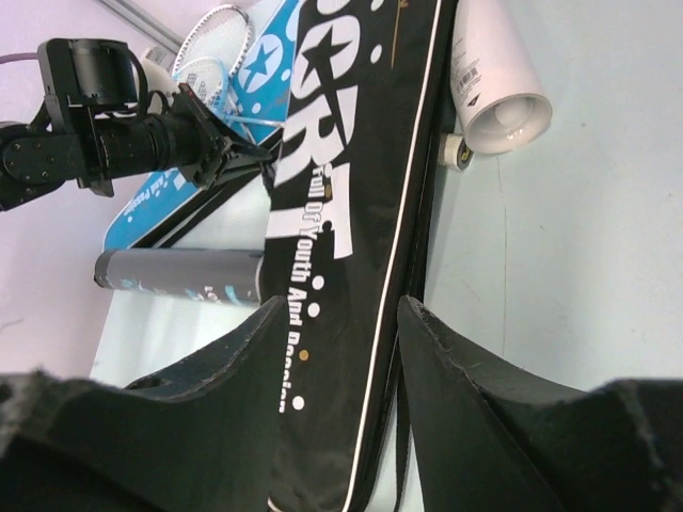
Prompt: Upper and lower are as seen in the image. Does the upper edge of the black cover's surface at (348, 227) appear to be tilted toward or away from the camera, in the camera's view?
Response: away

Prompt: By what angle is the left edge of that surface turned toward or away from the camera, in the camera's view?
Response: 43° away

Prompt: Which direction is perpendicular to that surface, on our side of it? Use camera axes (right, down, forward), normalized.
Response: (-0.68, -0.18, -0.71)

